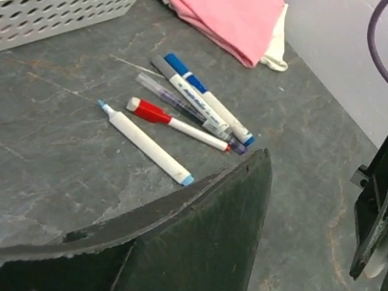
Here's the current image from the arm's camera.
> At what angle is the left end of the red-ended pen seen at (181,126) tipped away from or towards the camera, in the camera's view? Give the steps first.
Ends: left (128,101); right (229,149)
Axis, right to left (right, down, forward): (-0.84, -0.42, -0.35)
Result: 18° towards.
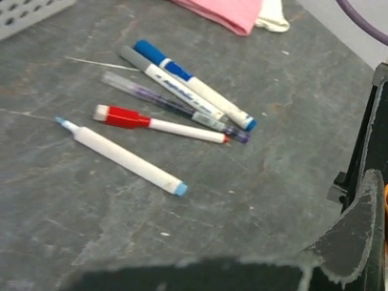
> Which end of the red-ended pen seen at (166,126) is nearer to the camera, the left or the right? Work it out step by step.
Ends: right (228,140); left (94,111)
Axis, left to right (right, down, forward): (0.94, 0.21, 0.26)
Result: Left.
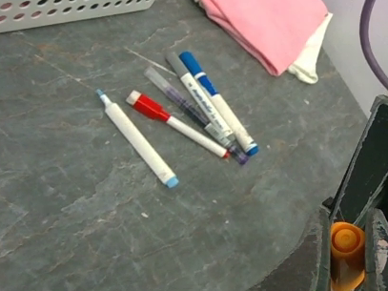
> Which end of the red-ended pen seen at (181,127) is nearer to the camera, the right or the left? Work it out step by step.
Ends: right (228,156); left (129,95)
Axis, left to right (right, down, forward): (0.83, 0.53, 0.19)
Result: Left.
